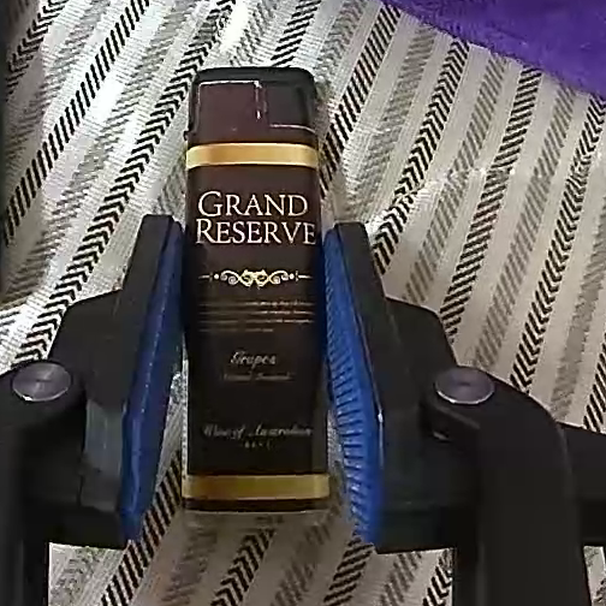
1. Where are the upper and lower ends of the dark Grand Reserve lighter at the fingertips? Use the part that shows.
(250, 69) and (256, 512)
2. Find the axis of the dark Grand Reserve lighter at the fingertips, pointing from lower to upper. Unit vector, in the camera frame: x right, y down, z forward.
(-0.03, -0.99, 0.13)
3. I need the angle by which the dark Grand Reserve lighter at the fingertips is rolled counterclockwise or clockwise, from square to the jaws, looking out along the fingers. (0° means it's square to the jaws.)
CCW by 1°
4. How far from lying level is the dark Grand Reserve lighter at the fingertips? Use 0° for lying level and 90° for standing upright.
4°
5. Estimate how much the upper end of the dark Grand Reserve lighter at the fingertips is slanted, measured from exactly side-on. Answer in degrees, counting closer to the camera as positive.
-9
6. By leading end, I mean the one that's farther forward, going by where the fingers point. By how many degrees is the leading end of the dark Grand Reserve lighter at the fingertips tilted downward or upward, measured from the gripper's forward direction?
up by 48°
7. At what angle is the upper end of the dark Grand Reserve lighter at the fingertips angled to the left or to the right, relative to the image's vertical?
left by 1°
